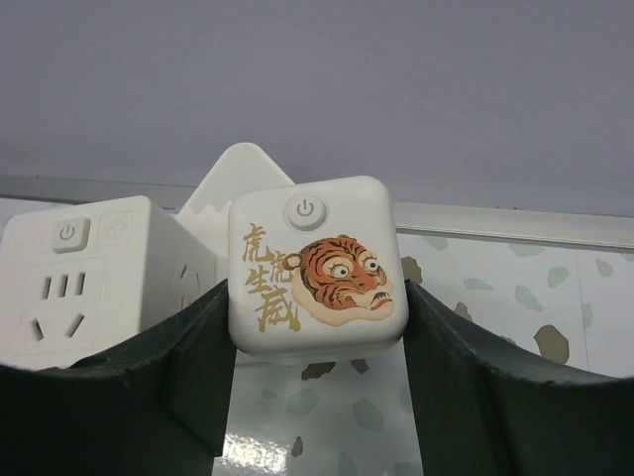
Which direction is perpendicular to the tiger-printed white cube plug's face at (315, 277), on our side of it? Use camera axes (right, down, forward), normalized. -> (-0.14, -0.40, -0.90)
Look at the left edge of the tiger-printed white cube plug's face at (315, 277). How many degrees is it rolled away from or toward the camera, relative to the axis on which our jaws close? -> away by 7 deg
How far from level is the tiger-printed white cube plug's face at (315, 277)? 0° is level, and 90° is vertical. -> 10 deg
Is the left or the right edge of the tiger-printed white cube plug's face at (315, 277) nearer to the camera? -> right
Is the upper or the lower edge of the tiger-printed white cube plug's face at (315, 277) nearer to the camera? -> lower
